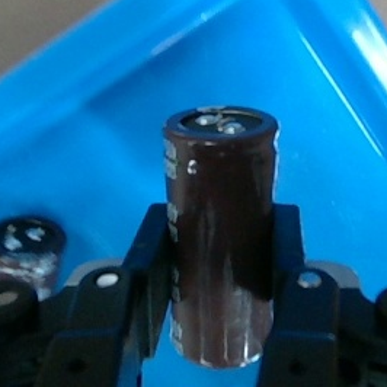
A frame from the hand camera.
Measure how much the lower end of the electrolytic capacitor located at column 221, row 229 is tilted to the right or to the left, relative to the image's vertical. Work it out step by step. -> Ends: lower column 226, row 366; upper column 216, row 107
Result: To the right by 2°
